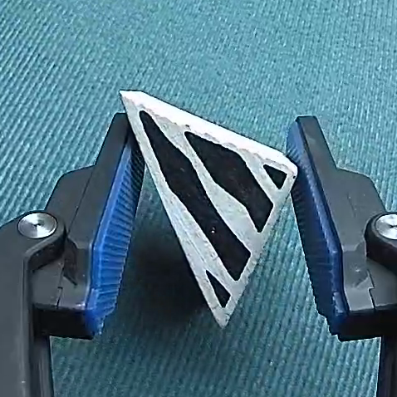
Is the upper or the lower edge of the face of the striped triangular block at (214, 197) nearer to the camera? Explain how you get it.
Normal (right, down, forward): x=-0.23, y=0.15, z=-0.96
Result: upper
